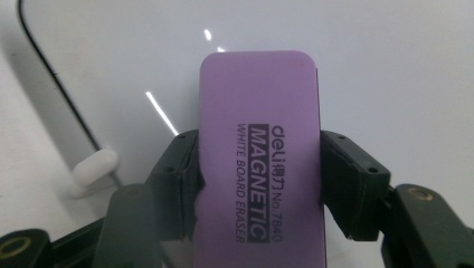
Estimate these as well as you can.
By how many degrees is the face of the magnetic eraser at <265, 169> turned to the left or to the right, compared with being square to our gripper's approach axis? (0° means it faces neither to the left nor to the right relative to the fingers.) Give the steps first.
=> Normal (right, down, forward): [-0.02, -0.11, -0.99]
Fingers: [-0.01, -0.29, 0.96]
Result: 2° left
